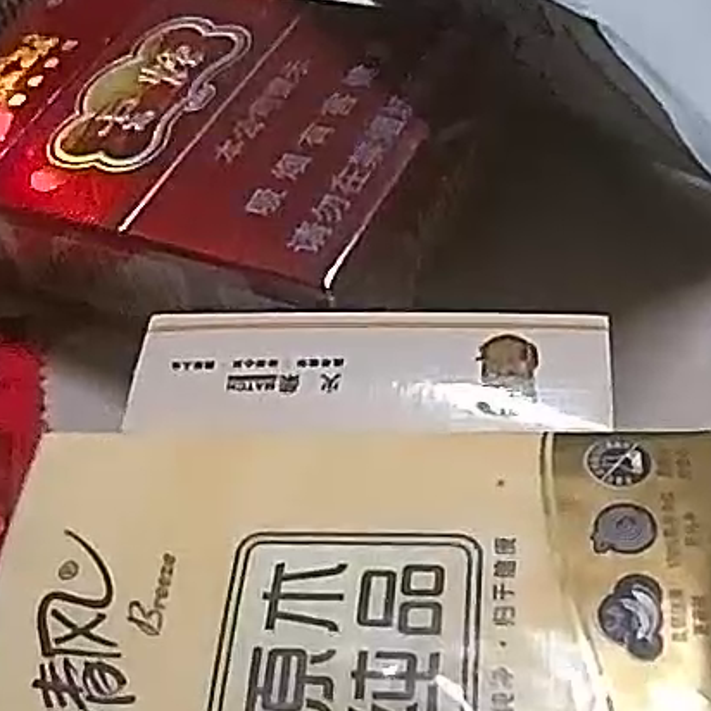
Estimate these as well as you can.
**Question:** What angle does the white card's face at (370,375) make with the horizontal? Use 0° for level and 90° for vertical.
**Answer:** 4 degrees

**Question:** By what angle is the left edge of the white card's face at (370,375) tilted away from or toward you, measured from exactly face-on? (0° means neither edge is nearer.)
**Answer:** 7 degrees away from me

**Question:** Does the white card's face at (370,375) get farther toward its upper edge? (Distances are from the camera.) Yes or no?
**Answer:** Yes

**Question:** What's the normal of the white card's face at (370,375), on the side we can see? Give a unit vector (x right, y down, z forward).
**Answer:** (-0.10, -0.64, -0.76)

